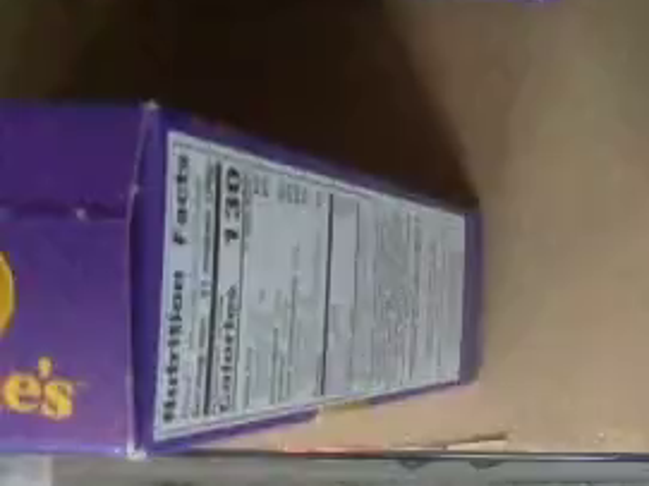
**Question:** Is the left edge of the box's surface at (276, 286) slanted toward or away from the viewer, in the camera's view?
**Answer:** Toward.

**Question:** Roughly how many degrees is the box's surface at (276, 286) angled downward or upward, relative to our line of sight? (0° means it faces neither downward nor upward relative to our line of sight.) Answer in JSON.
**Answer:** {"direction": "down", "degrees": 4}

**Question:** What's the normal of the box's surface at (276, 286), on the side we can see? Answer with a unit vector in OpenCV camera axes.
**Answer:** [0.95, 0.02, -0.31]

